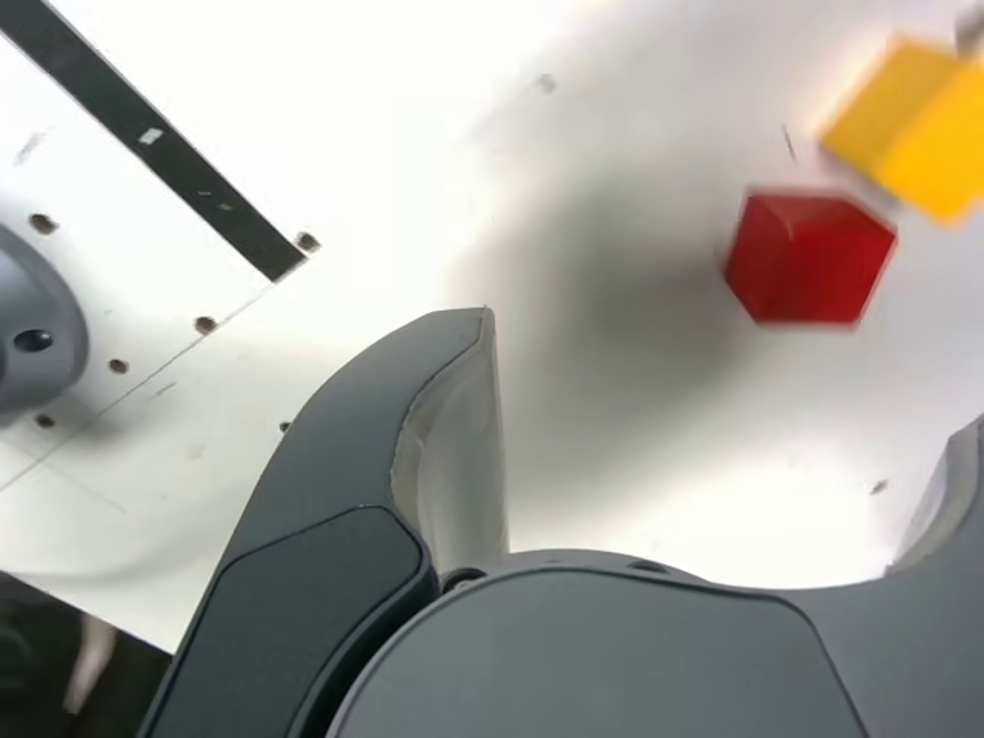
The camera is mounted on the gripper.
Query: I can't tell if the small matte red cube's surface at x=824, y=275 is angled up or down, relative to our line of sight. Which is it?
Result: Down
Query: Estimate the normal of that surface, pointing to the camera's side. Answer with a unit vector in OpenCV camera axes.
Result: (0.05, 0.59, -0.80)
